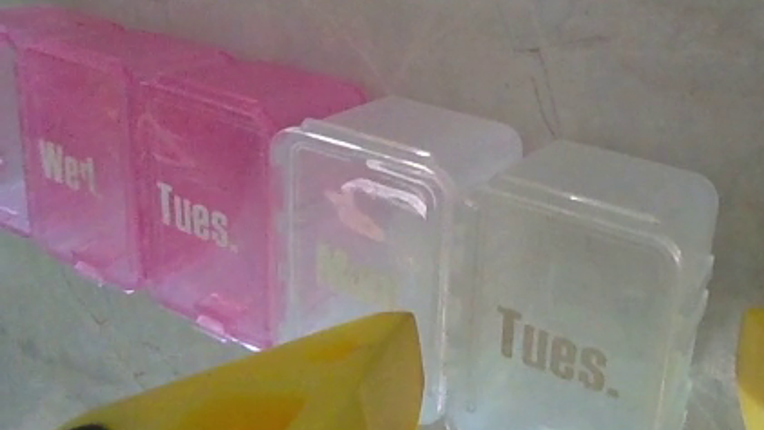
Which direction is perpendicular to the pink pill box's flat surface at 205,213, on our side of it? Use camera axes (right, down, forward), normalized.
[-0.59, 0.33, -0.74]
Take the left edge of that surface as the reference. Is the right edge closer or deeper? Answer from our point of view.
closer
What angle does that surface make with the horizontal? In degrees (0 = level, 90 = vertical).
1 degree
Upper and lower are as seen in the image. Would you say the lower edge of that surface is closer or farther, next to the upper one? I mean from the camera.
farther
